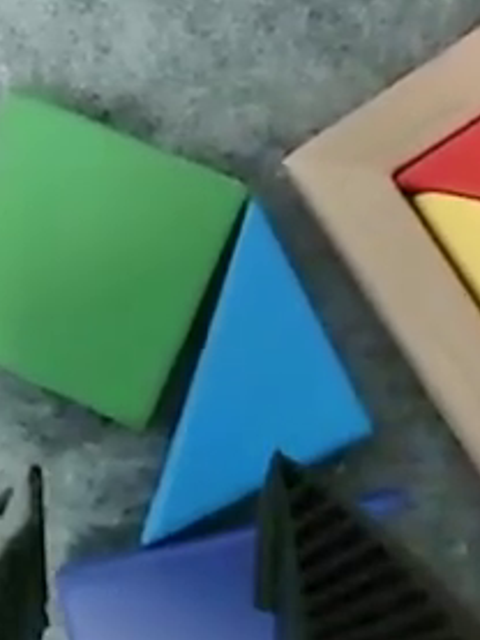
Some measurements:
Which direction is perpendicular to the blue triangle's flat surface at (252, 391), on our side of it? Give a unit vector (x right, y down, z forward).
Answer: [-0.03, -0.04, -1.00]
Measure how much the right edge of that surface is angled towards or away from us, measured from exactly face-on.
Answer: Towards by 1°.
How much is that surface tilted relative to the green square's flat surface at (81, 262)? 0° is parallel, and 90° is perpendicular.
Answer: 1°.
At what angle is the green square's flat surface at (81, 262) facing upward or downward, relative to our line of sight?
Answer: Up by 5°.
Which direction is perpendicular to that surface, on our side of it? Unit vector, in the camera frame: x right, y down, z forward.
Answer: [-0.02, -0.03, -1.00]
